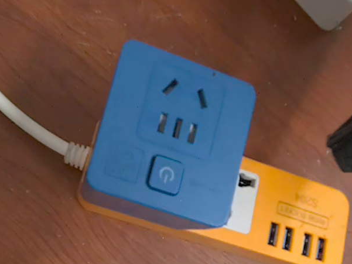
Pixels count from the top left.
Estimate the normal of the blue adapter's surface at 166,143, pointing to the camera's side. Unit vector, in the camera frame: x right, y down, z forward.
(0.20, -0.28, -0.94)
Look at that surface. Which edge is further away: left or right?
right
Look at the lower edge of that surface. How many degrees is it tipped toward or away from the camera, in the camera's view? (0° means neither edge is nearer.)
15° toward
